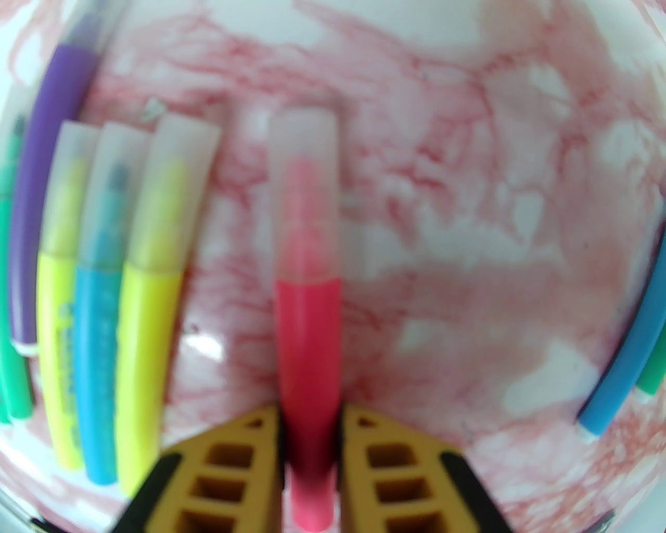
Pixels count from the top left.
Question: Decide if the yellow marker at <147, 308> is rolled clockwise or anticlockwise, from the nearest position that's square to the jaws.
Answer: Clockwise.

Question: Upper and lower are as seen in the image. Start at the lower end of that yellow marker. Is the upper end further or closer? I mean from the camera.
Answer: Closer.

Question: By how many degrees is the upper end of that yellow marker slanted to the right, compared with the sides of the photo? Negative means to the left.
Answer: 8

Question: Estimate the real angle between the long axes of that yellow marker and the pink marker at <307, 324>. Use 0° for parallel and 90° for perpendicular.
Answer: 17°.

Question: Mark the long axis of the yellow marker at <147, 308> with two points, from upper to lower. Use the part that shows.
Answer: <193, 118> and <139, 496>

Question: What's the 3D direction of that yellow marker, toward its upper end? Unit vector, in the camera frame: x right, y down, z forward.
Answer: x=0.29, y=-0.95, z=-0.15

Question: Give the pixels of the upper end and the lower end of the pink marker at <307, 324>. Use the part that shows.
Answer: <305, 107> and <312, 531>

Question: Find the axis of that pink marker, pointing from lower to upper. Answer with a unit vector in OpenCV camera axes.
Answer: x=0.00, y=-0.98, z=-0.21

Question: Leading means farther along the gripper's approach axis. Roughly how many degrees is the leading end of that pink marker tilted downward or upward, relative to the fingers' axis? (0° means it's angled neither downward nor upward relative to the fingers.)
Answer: Upward by 73°.

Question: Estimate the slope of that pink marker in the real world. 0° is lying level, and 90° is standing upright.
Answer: 1°.

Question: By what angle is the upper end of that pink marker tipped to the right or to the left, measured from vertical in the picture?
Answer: To the left by 1°.

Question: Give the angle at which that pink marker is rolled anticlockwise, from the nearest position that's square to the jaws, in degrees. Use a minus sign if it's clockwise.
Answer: 0

